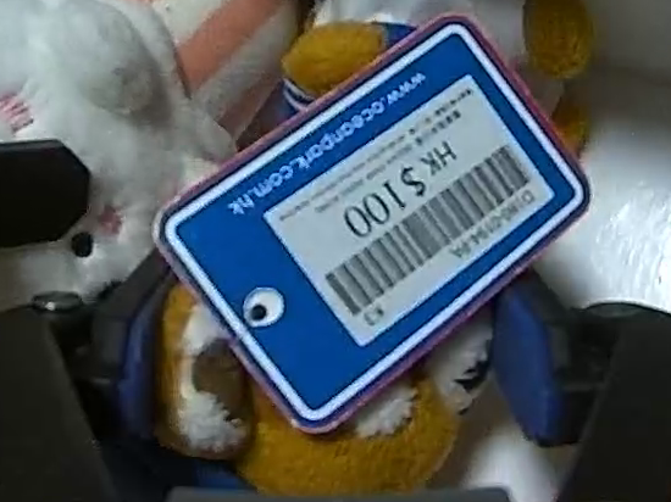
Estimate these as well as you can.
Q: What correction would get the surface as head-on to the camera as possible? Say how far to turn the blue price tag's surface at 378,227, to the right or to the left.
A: turn it 12° left
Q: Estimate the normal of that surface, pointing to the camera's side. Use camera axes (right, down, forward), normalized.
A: x=0.15, y=-0.09, z=-0.98
